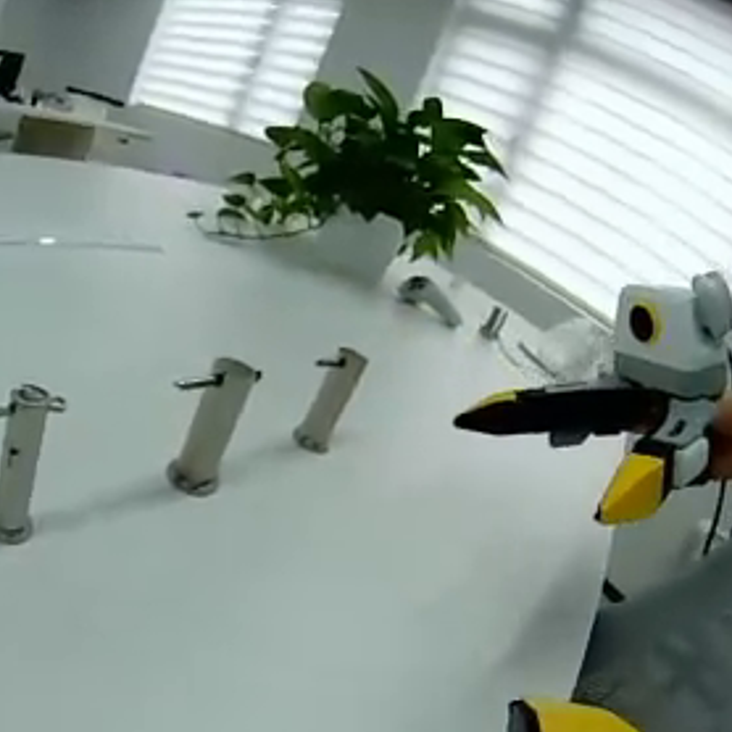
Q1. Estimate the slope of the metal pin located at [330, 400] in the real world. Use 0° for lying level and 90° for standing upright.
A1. 83 deg.

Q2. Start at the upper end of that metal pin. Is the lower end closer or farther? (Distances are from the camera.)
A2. Farther.

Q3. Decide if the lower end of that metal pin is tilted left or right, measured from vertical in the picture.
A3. Left.

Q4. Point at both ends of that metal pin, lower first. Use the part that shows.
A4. [306, 448] and [354, 351]

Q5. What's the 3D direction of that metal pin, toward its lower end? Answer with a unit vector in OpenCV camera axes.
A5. [-0.44, 0.88, 0.18]

